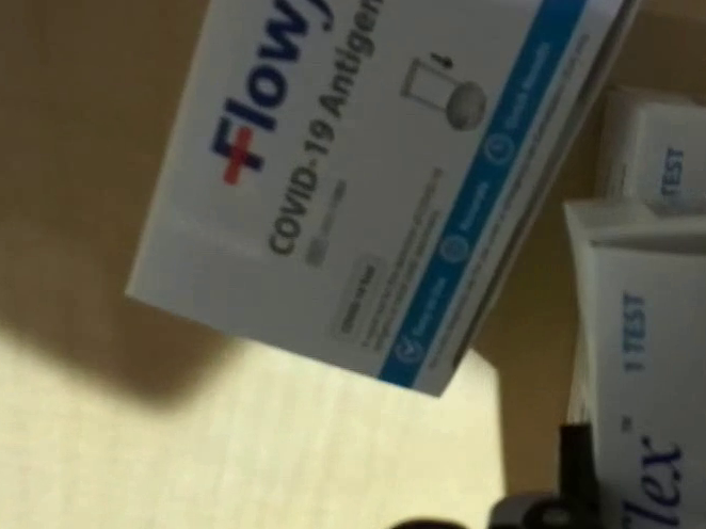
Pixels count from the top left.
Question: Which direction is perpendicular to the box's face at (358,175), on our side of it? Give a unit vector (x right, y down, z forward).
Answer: [-0.06, 0.33, -0.94]

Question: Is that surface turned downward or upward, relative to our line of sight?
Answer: Downward.

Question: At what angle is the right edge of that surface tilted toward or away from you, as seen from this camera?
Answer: 3° toward me.

